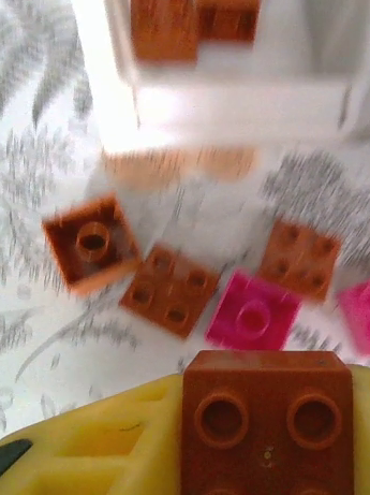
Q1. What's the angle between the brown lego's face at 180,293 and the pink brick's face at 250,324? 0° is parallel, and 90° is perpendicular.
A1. 5 degrees

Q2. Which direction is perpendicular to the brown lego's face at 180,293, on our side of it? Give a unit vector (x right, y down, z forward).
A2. [-0.07, -0.22, -0.97]

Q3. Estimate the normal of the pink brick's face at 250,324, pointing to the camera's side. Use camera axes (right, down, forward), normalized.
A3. [-0.04, -0.30, -0.95]

